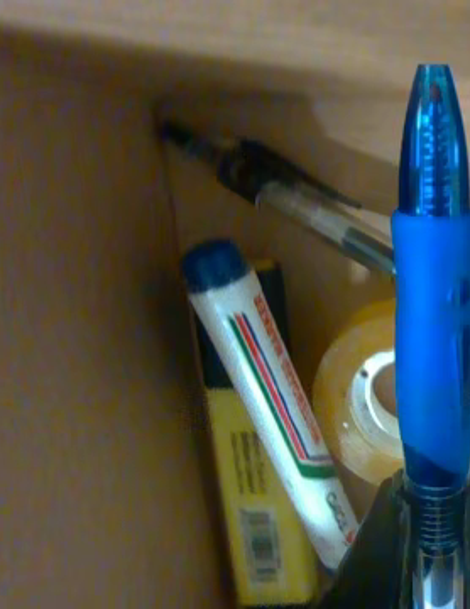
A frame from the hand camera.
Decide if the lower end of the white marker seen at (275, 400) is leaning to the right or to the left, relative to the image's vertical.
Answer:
Right.
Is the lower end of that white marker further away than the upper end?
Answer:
Yes.
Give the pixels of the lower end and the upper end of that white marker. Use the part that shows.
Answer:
(349, 559) and (202, 243)
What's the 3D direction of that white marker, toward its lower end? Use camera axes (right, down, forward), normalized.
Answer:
(0.38, 0.89, 0.25)
